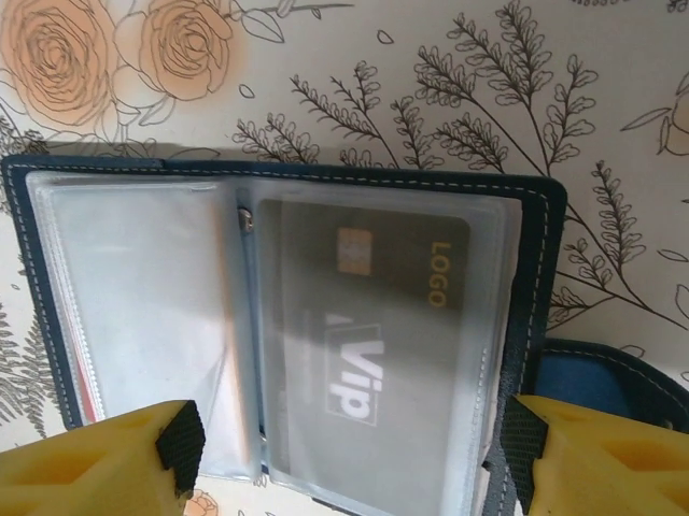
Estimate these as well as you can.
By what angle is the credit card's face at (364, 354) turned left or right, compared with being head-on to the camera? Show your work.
Normal (right, down, forward): x=-0.37, y=0.27, z=-0.89
Result: left by 22 degrees
